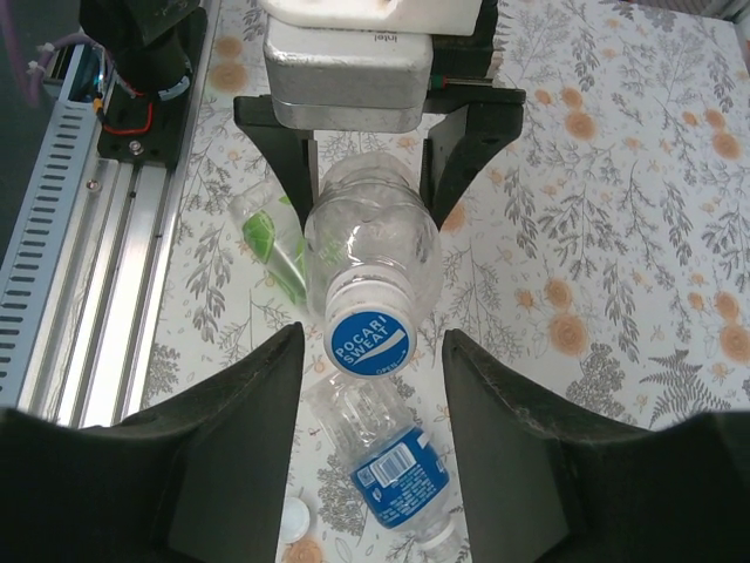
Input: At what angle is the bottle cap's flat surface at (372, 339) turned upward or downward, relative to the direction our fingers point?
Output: up by 25 deg
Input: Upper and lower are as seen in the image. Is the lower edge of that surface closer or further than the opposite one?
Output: further
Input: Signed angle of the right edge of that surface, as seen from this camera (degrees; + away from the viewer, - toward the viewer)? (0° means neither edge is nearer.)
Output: -1
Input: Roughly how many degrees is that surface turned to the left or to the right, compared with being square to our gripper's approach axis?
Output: 0 deg
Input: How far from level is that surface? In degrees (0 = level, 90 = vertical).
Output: 45 deg
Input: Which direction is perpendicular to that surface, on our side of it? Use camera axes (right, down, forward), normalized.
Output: (0.00, 0.42, -0.91)
